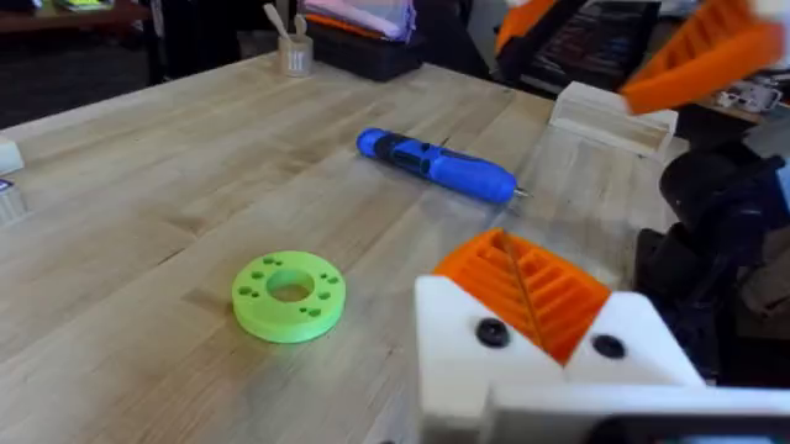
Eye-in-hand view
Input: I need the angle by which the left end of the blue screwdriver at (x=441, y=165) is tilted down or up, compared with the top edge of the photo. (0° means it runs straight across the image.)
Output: 19° up.
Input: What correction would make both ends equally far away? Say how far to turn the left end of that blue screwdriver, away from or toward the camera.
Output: Turn it 15° toward the camera.
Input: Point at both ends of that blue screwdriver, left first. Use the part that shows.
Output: (x=358, y=136) and (x=526, y=196)
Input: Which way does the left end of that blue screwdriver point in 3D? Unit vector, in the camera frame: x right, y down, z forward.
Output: x=-0.89, y=-0.36, z=0.29
